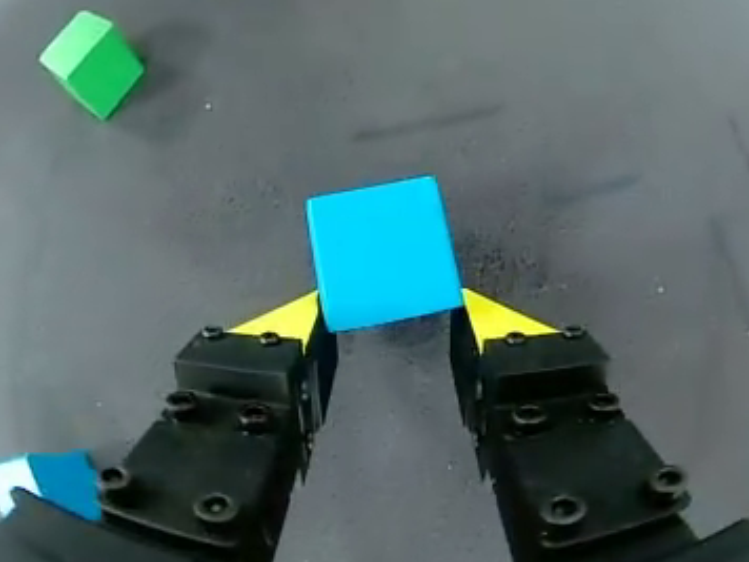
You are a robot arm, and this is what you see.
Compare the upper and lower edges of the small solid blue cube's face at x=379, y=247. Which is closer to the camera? Lower
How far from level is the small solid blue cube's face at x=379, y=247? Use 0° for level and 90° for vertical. 2°
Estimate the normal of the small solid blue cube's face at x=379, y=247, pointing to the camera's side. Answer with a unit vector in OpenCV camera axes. (-0.05, -0.19, -0.98)
